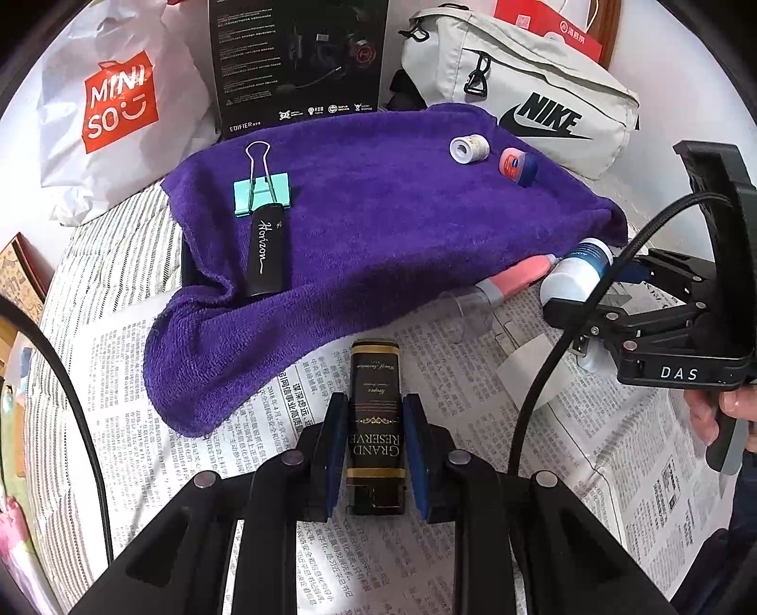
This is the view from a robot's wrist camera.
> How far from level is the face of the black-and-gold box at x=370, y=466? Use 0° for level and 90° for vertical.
2°
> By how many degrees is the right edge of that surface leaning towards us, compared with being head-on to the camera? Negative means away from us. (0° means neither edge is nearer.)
-3
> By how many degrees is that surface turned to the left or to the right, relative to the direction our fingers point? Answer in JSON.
{"direction": "right", "degrees": 4}
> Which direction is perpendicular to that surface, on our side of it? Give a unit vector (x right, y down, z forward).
(0.08, -0.55, -0.83)
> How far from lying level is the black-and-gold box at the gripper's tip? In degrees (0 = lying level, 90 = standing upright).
0°
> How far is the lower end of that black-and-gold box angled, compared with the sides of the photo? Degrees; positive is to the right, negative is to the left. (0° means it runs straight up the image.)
0
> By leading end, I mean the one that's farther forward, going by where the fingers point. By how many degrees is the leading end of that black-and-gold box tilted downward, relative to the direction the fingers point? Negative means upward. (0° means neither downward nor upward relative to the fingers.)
-44
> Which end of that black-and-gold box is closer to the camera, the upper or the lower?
The lower end
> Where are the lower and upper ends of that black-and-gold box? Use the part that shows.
x=377, y=515 and x=375, y=340
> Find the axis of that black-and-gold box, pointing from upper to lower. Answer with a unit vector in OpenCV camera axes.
(0.01, 0.82, -0.57)
